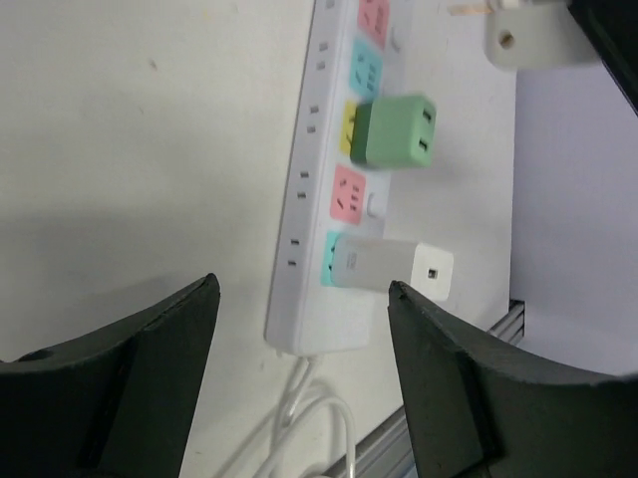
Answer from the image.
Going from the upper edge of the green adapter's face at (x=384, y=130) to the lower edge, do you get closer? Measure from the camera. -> Yep.
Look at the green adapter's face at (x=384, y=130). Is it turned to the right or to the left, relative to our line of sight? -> Left.
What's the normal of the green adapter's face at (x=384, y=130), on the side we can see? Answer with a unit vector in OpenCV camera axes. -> x=-0.63, y=-0.13, z=-0.76
